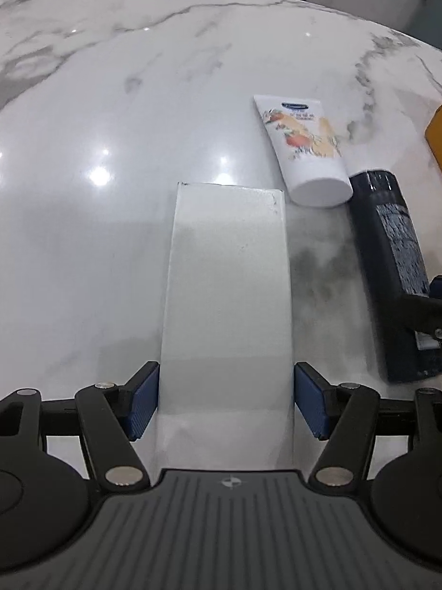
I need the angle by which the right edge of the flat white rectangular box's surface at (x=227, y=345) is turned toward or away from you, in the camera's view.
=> Away from me by 4°.
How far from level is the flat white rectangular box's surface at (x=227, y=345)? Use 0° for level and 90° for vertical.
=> 6°.
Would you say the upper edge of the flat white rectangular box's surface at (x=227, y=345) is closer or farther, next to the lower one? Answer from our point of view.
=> Farther.
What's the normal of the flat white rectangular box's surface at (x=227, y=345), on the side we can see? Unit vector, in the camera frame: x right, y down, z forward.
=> [0.05, -0.38, -0.93]
